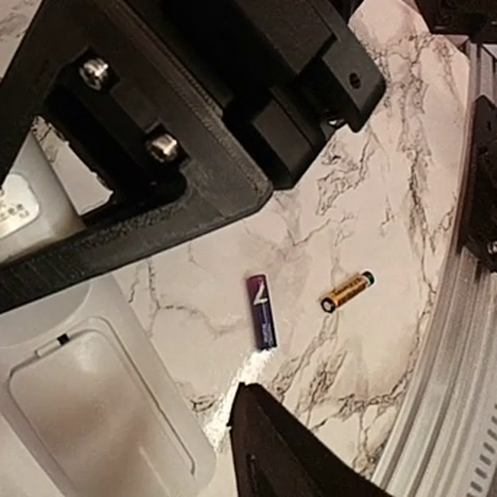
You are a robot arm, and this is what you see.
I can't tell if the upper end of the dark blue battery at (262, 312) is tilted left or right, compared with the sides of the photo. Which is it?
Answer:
left
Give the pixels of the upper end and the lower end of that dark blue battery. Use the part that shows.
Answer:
(255, 275) and (267, 349)
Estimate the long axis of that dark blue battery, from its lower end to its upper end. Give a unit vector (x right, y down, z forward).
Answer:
(-0.19, -0.95, 0.26)
